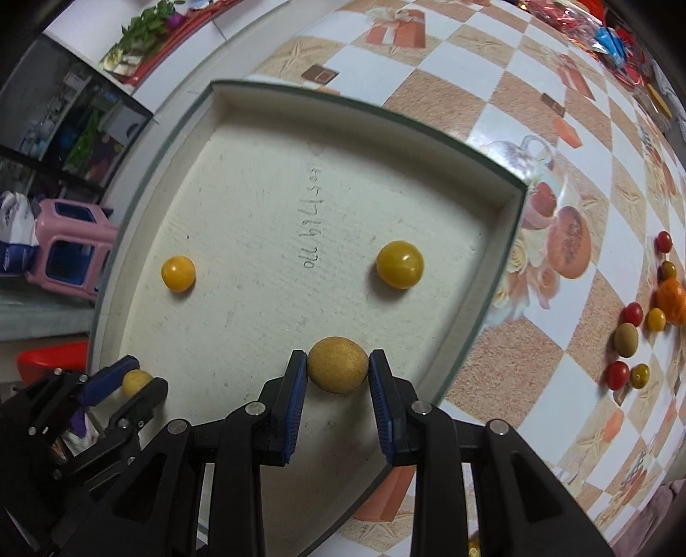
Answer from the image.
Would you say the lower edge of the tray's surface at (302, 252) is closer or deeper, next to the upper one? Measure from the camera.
Closer.
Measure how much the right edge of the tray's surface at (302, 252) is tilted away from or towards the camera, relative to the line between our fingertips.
Towards by 8°.
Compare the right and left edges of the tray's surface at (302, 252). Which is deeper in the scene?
Left.
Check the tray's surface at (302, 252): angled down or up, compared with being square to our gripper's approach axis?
Up.
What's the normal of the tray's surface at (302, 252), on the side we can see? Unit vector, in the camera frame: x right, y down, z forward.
x=-0.11, y=-0.10, z=-0.99
